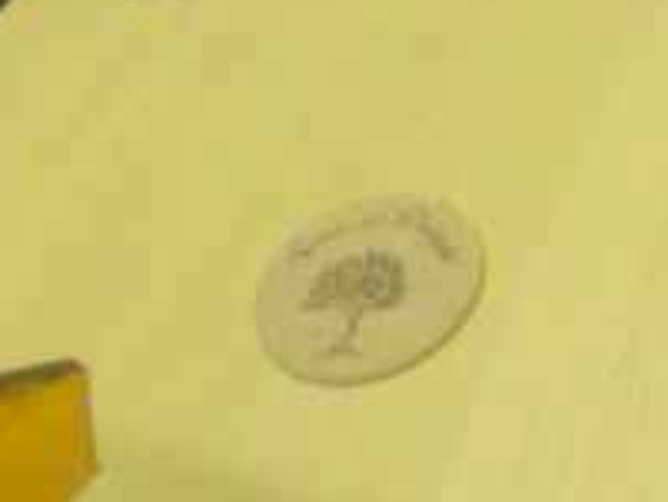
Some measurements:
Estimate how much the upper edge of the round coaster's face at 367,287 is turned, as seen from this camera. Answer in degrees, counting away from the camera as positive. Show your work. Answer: Normal (right, down, forward): x=-0.34, y=-0.66, z=-0.67
Result: 42
